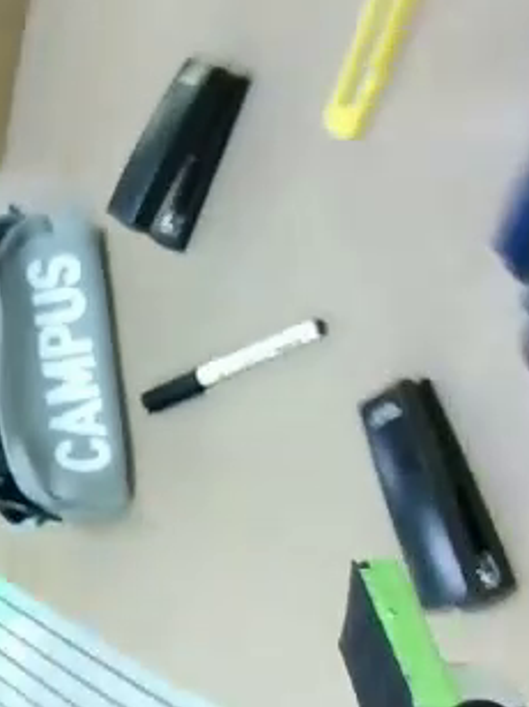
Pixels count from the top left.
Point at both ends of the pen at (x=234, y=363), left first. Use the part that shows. (x=143, y=404) and (x=324, y=322)
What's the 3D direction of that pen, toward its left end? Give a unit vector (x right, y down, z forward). (-0.80, 0.36, 0.49)
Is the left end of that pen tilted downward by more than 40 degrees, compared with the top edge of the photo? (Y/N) N
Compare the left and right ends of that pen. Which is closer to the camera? the right end
